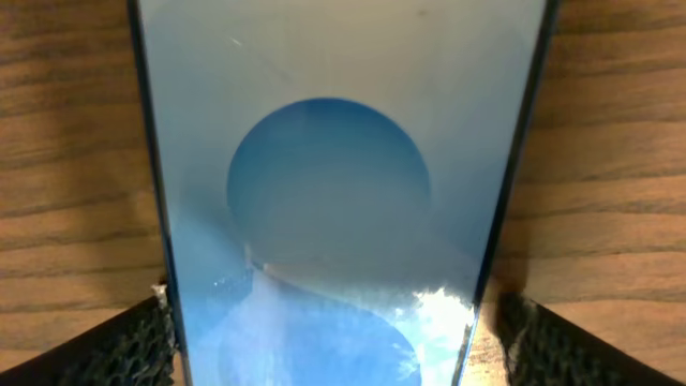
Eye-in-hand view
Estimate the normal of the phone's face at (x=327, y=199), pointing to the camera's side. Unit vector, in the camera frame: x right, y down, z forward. x=0.01, y=0.37, z=-0.93
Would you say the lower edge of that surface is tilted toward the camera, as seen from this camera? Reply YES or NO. NO
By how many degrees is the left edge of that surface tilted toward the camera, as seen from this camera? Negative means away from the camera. -2
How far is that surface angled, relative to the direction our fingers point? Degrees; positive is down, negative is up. -4
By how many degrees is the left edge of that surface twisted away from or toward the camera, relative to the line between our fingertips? 1 degree toward the camera.
